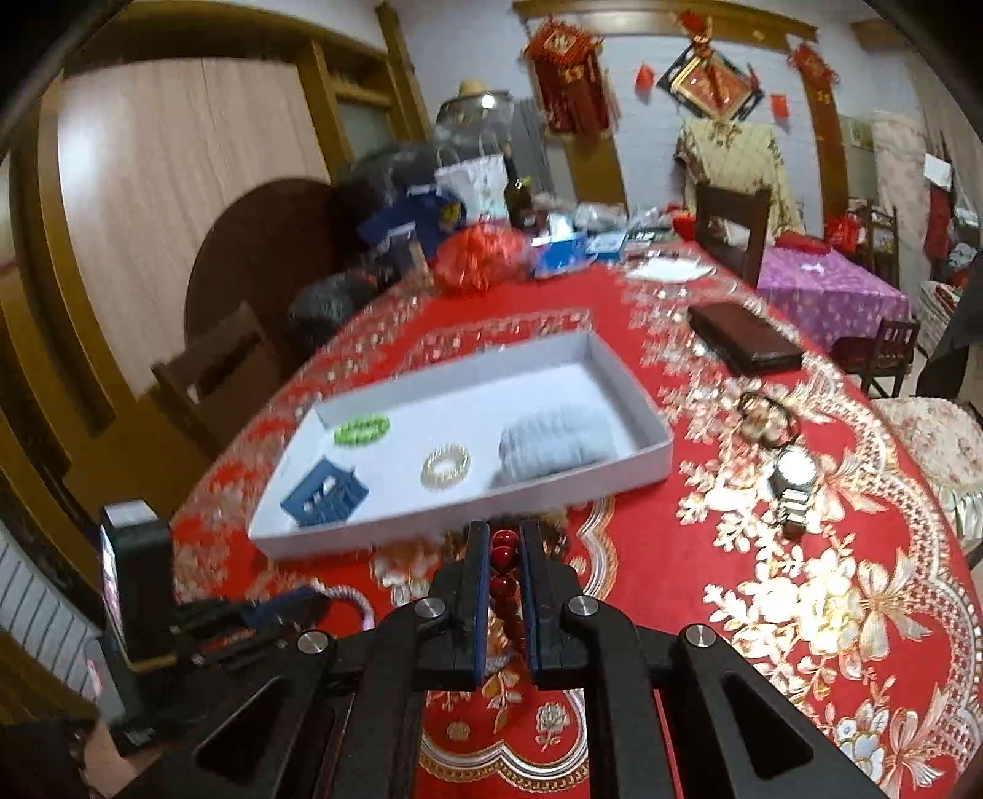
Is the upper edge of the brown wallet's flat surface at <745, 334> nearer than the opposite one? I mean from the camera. no
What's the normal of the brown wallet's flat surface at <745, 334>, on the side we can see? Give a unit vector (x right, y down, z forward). (-0.25, -0.83, -0.50)
